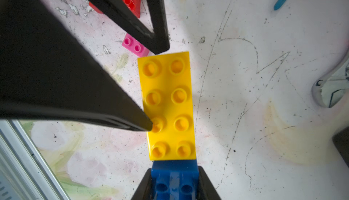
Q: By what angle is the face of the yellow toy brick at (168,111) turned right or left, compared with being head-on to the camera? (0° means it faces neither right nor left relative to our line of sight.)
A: 5° left
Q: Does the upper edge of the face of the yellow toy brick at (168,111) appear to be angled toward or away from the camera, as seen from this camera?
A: toward
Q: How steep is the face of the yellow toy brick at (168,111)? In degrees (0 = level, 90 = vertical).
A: 1°
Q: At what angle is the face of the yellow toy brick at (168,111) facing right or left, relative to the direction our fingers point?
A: 3° left
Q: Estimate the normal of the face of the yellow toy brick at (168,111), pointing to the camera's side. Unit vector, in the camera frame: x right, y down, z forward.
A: [-0.04, 0.13, -0.99]
